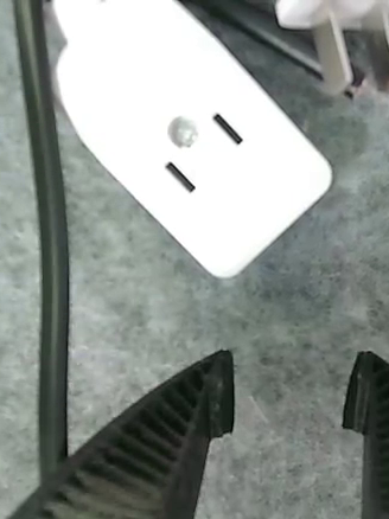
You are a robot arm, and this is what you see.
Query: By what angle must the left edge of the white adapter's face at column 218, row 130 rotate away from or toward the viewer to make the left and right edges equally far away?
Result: turn it 4° toward the viewer
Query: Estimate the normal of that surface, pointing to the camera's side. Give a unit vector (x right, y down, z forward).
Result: (-0.11, 0.18, -0.98)
